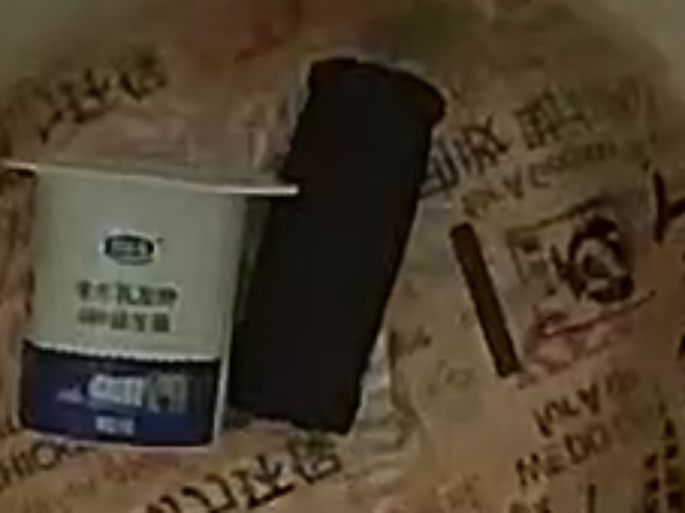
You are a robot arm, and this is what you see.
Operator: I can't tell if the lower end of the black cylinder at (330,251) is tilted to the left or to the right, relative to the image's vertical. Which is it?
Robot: Left
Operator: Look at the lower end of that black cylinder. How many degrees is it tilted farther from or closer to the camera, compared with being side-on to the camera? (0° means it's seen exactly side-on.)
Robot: Closer by 3°
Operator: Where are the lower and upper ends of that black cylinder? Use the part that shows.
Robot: (277,442) and (383,60)
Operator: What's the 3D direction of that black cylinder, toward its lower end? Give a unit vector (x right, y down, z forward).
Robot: [-0.27, 0.96, -0.05]
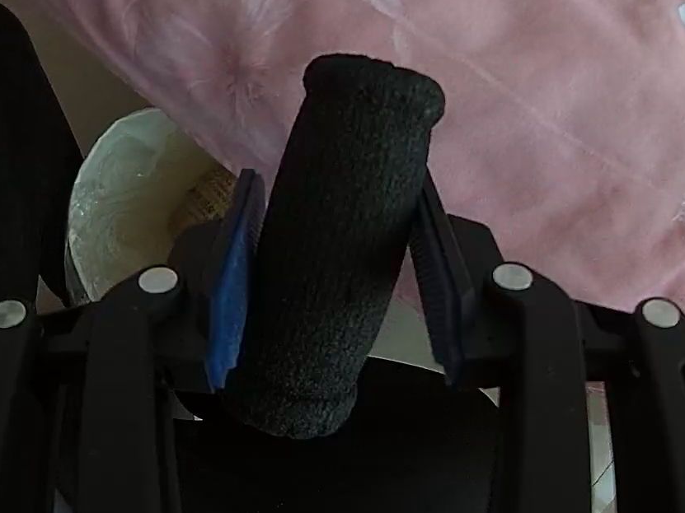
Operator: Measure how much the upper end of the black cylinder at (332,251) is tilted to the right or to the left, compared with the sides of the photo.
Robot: Right by 16°
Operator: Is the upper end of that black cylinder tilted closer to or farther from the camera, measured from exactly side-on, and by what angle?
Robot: Closer by 11°
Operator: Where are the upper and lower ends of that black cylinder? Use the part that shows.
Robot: (382,61) and (277,436)
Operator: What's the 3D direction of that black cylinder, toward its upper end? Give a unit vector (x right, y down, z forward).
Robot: [0.26, -0.95, -0.17]
